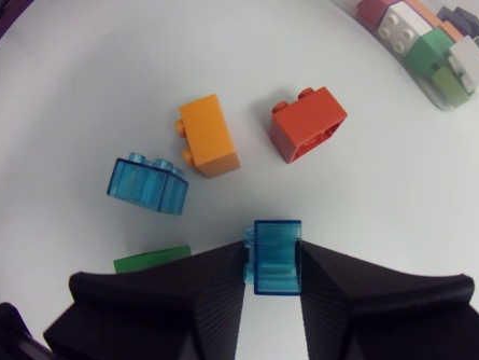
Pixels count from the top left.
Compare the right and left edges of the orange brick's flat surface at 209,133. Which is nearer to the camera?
right

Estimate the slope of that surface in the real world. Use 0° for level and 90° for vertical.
1°

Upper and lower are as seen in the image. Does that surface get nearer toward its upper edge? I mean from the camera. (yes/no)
no

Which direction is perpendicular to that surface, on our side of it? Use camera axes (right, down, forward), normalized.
[-0.10, -0.16, -0.98]

